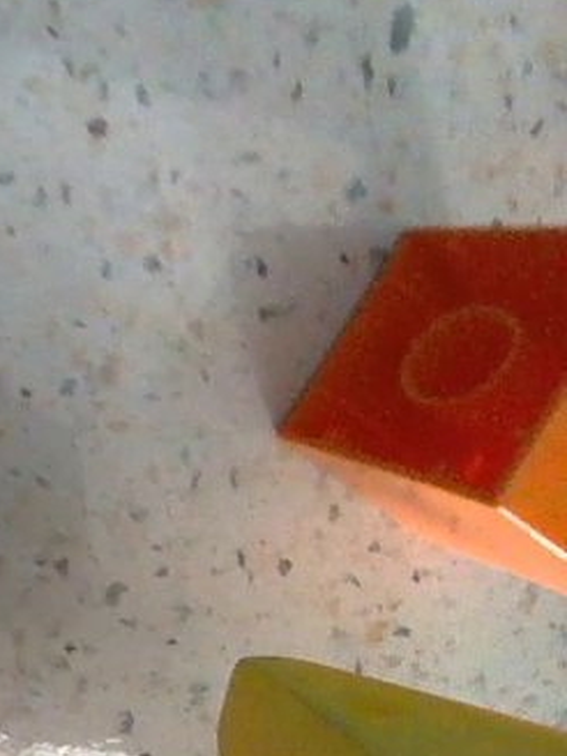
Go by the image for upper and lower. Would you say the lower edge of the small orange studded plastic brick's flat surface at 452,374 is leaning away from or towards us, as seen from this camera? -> Towards.
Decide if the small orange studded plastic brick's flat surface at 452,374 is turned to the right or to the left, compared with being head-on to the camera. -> Left.
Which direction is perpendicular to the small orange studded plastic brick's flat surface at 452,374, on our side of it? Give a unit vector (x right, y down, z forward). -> [-0.63, -0.49, -0.60]
